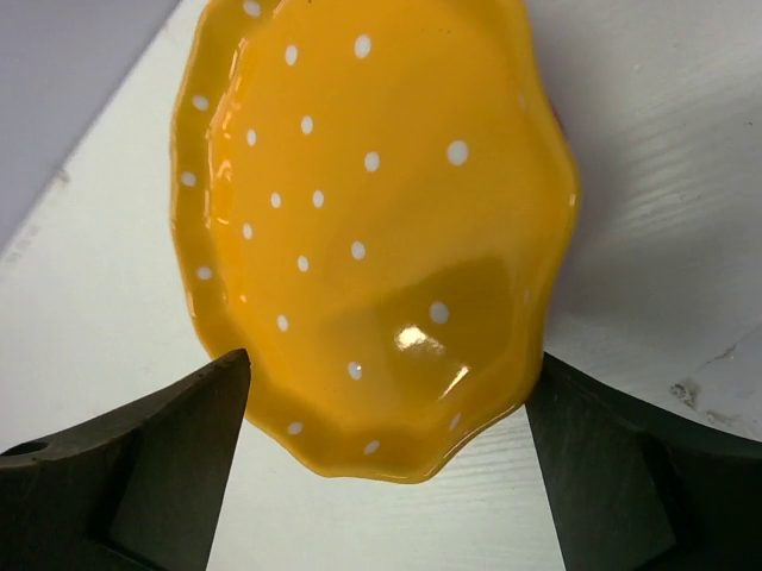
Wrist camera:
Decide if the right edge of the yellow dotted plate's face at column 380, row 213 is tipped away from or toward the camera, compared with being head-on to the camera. Toward.
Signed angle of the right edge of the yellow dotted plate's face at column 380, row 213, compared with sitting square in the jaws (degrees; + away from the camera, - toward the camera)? -36
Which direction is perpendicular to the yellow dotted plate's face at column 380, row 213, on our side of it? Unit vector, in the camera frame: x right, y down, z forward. (-0.60, 0.14, -0.79)
